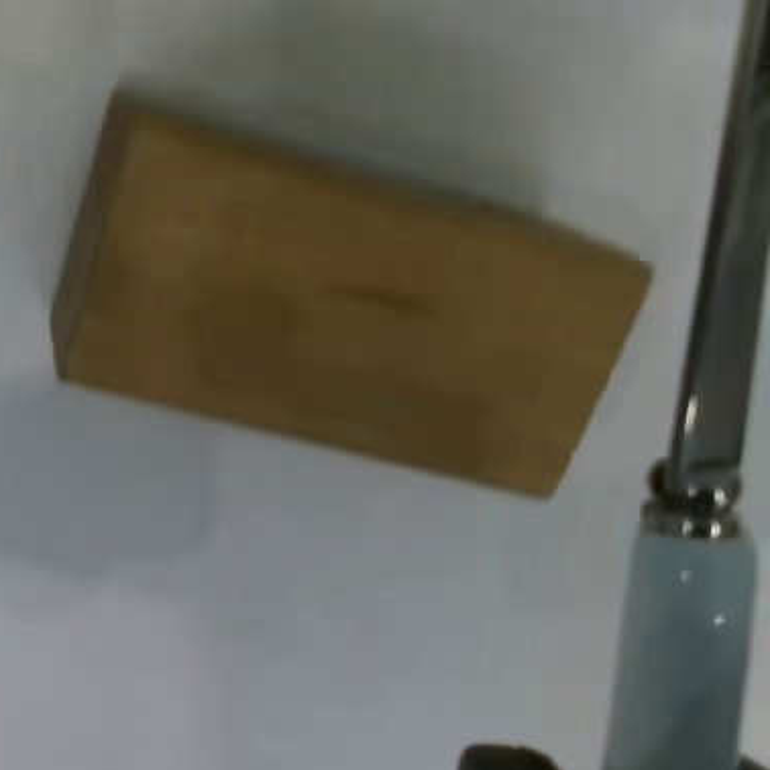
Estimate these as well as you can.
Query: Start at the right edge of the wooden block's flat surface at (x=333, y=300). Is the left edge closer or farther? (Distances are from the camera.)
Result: Closer
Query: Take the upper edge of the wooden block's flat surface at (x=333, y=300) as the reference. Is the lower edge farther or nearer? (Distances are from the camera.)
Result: Farther
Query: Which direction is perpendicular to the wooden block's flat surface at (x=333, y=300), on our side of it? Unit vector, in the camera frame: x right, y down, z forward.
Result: (0.30, 0.25, -0.92)
